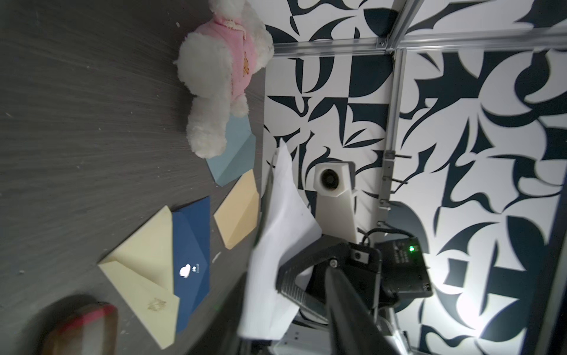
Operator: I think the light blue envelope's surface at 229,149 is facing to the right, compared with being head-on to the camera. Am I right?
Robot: yes
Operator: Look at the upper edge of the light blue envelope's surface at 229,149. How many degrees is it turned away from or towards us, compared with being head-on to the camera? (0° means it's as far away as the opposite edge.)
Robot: towards by 4°
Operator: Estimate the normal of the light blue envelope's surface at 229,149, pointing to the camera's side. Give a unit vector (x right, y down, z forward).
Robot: [0.96, 0.08, -0.26]
